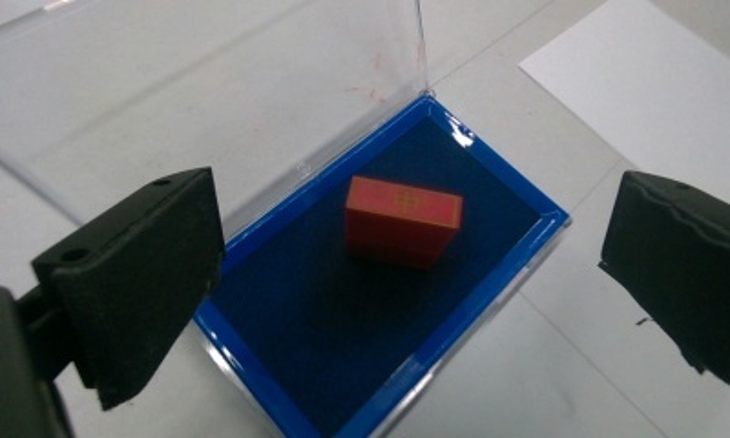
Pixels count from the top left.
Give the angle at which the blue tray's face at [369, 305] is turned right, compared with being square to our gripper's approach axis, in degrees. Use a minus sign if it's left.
6
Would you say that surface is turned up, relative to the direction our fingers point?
Yes.
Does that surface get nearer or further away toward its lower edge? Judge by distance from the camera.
Nearer.
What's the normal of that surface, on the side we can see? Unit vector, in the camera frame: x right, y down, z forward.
(0.03, -0.39, -0.92)
